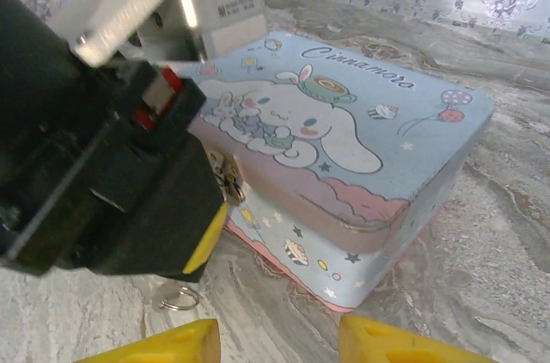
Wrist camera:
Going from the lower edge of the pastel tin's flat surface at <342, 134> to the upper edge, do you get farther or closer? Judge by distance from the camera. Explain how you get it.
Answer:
Normal (right, down, forward): (-0.06, -0.73, -0.68)
Result: farther
